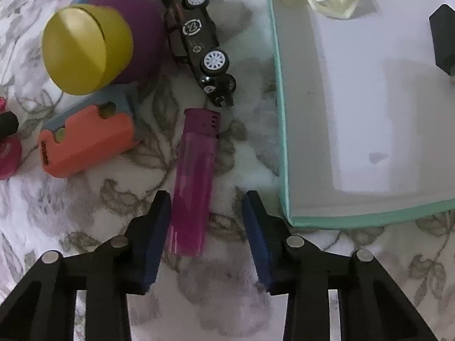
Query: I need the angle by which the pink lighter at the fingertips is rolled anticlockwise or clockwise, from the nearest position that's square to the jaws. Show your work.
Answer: Ends: upper [203, 108]; lower [183, 255]
Axis, lower to upper (right, down, forward): x=0.12, y=-0.99, z=0.06
Fingers: x=-0.09, y=-0.40, z=0.91
Result: 8° clockwise
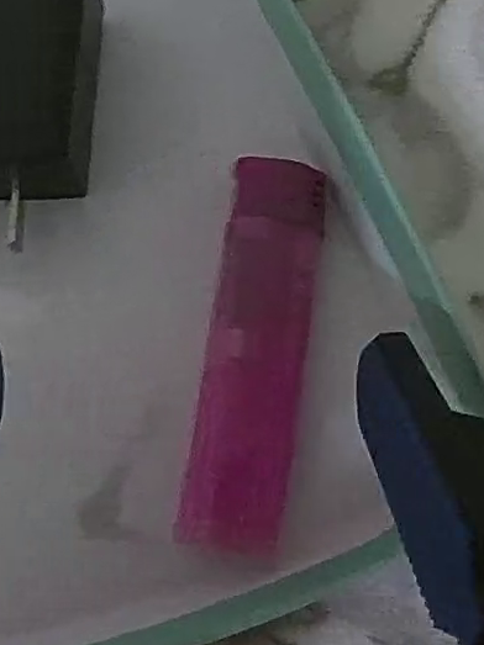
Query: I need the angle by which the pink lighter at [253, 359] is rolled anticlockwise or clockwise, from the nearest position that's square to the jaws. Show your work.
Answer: Ends: upper [275, 158]; lower [227, 559]
Axis, lower to upper (right, down, forward): x=0.11, y=-0.97, z=0.21
Fingers: x=-0.09, y=-0.47, z=0.88
Result: 10° clockwise
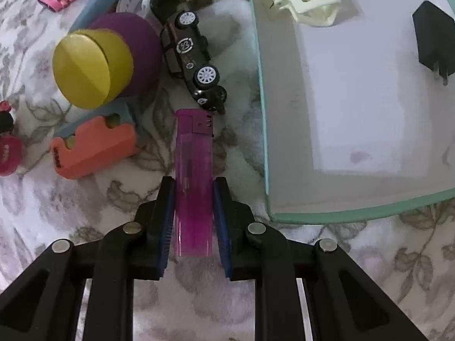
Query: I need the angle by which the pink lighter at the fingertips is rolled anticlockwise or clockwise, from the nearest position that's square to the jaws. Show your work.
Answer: Ends: upper [195, 108]; lower [193, 256]
Axis, lower to upper (right, down, forward): x=-0.01, y=-1.00, z=0.01
Fingers: x=-0.14, y=-0.45, z=0.88
Result: 0°
